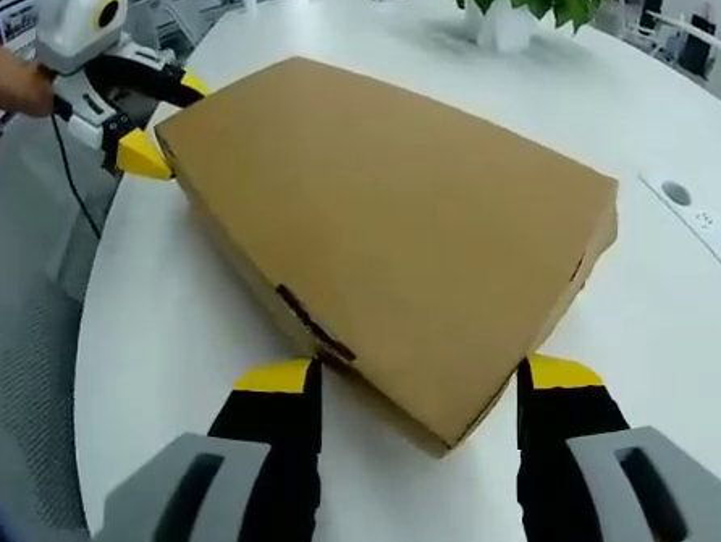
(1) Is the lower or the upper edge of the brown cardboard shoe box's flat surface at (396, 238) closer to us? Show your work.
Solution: Normal (right, down, forward): [-0.13, -0.55, -0.83]
Result: Lower
